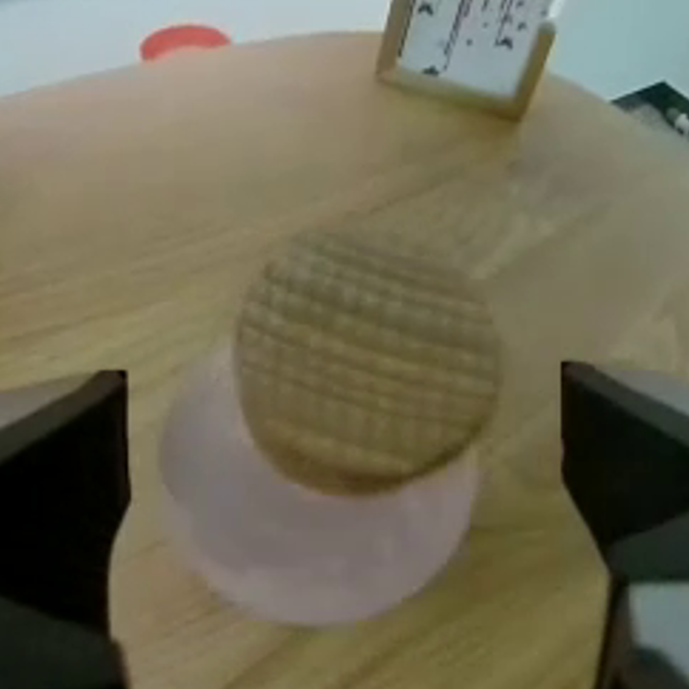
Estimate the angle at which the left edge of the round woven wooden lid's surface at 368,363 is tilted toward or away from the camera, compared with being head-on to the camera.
toward by 10°

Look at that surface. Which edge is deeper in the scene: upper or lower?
upper

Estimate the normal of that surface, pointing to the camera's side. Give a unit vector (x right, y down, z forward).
[0.11, -0.38, -0.92]

